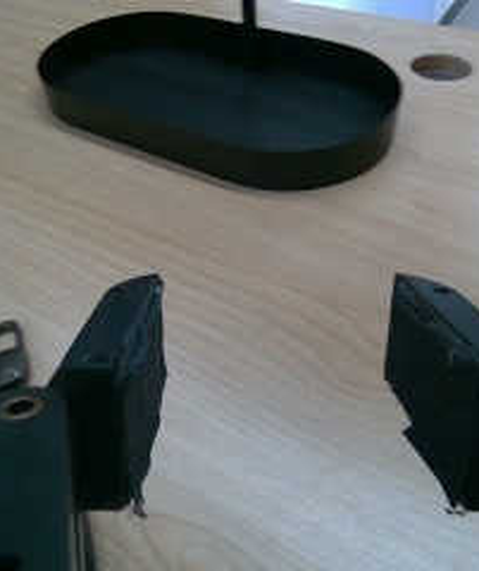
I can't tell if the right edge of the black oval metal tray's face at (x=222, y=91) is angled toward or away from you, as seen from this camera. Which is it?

toward

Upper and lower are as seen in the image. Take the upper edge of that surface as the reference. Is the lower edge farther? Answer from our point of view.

no

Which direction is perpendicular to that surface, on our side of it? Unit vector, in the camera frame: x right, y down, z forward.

(-0.07, -0.65, -0.76)

